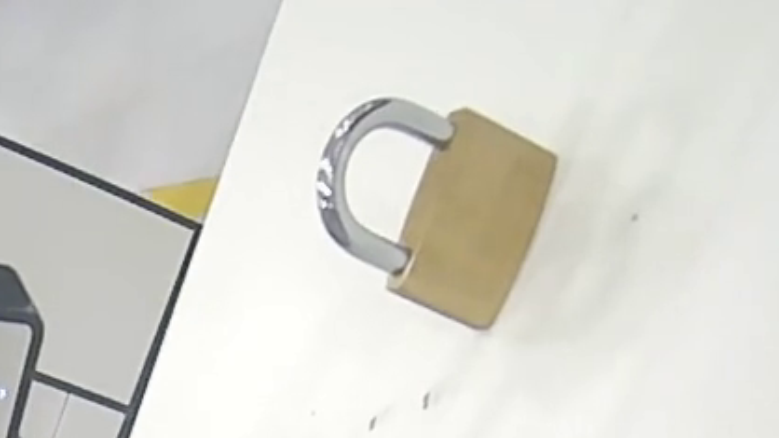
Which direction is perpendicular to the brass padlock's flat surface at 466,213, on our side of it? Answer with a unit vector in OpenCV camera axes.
(0.27, -0.24, -0.93)

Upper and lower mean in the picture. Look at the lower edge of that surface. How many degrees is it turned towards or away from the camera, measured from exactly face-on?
14 degrees towards the camera

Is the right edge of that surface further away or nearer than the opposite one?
Further away

